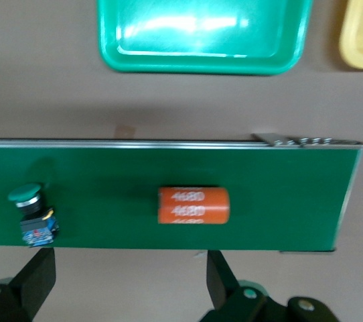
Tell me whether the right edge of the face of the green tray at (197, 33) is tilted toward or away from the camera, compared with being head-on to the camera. away
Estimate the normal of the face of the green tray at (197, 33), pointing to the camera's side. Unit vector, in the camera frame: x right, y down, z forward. x=0.09, y=0.32, z=-0.94
